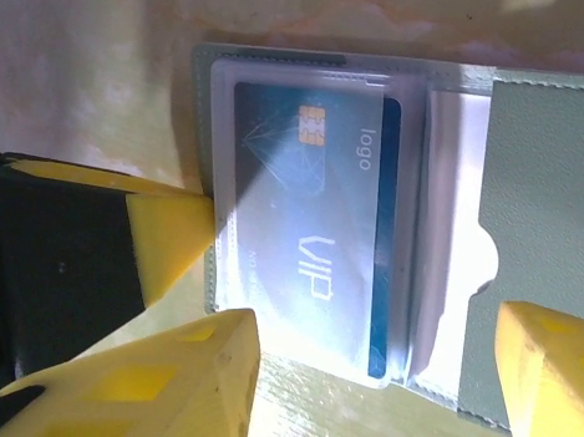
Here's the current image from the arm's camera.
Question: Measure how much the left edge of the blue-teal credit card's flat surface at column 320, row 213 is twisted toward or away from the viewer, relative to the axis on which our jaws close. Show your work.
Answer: Normal (right, down, forward): x=-0.57, y=0.31, z=-0.76
Line between the fingertips: x=0.99, y=-0.01, z=-0.17
Result: 26° away

